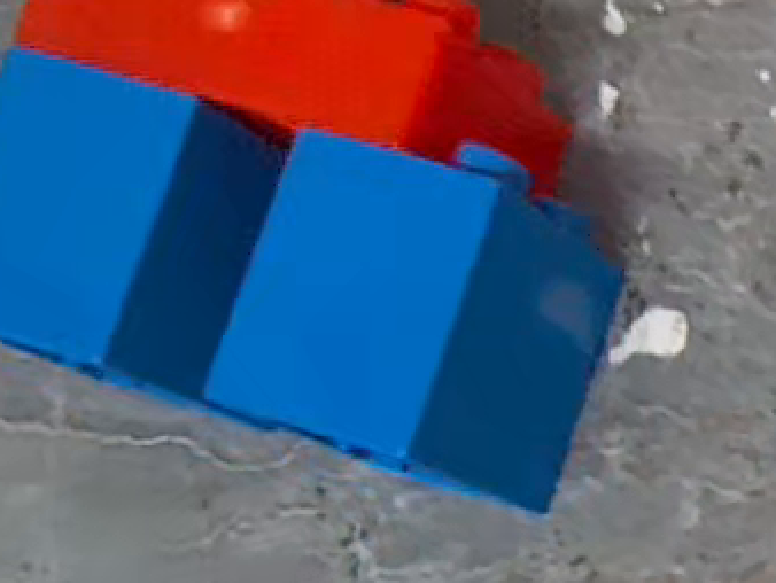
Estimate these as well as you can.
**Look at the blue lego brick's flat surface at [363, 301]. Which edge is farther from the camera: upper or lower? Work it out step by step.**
Normal (right, down, forward): x=-0.57, y=-0.32, z=-0.76
Result: The upper edge

